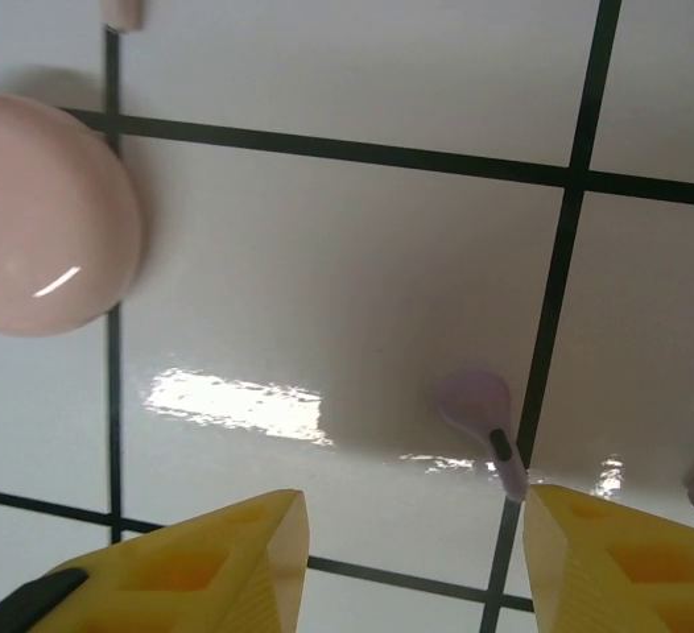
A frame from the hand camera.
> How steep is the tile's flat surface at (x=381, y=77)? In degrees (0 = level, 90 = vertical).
0 deg
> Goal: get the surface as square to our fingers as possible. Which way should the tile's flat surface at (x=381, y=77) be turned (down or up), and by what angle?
turn it 14 deg down
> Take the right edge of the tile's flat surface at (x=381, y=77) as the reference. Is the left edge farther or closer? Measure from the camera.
farther
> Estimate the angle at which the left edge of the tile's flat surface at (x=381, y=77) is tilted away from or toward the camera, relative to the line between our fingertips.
7 deg away from the camera
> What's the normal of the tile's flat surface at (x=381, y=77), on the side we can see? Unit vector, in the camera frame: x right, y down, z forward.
x=-0.23, y=0.21, z=-0.95
